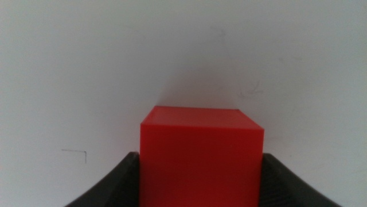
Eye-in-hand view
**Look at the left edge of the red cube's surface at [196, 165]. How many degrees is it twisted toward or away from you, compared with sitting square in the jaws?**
Toward me by 2 deg

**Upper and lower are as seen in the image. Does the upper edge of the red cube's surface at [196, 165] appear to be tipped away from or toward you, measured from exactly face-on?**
Toward me

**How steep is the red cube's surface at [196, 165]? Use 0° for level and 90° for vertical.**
2 deg

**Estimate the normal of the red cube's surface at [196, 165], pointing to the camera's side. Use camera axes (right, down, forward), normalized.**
(0.03, 0.10, -0.99)

